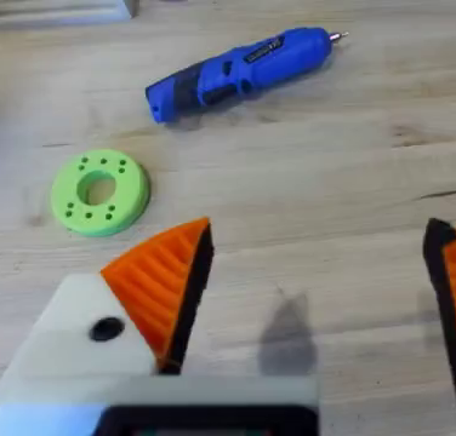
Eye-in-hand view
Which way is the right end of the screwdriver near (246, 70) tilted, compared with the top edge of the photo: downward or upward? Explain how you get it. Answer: Ends: right (343, 34); left (148, 107)
Result: up
